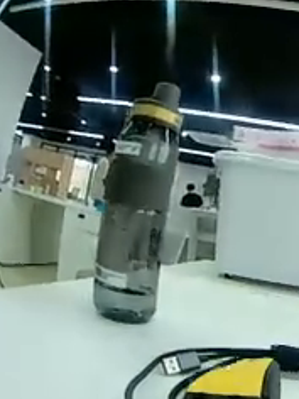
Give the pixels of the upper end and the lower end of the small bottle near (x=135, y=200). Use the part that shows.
(x=167, y=83) and (x=120, y=321)
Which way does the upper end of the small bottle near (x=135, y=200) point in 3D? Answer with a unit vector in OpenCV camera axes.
[0.21, -0.98, 0.05]
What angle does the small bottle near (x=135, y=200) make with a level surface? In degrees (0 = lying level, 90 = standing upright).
89 degrees.
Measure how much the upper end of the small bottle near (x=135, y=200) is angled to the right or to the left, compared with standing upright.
To the right by 1 degree.
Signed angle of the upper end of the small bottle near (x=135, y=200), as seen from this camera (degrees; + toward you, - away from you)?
-3
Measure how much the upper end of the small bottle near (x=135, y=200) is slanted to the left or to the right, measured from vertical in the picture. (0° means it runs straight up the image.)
To the right by 11 degrees.
